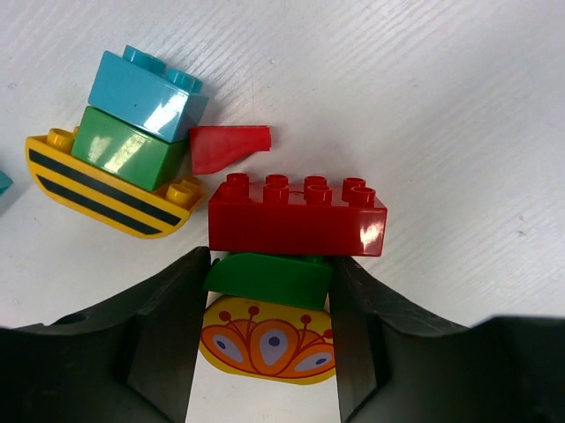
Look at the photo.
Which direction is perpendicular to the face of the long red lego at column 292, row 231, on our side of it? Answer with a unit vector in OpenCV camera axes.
(0.03, 0.26, -0.97)

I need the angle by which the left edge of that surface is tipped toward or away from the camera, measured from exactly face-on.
3 degrees toward the camera.

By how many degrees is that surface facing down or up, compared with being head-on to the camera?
18 degrees down.

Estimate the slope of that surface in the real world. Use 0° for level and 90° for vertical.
2 degrees.

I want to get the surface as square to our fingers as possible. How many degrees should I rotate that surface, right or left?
Turn it 1 degree left.

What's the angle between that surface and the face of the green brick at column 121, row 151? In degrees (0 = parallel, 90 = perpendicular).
1 degree.

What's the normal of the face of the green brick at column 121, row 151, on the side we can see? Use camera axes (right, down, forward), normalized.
(0.00, 0.27, -0.96)

